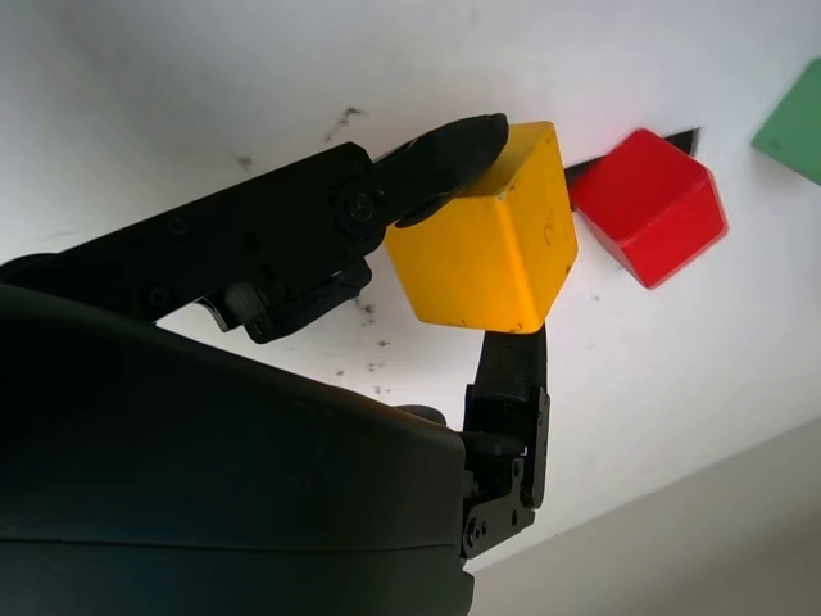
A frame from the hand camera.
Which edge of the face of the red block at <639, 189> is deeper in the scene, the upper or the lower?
Upper.

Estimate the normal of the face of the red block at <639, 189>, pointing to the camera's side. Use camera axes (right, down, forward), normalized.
(-0.61, -0.40, -0.69)

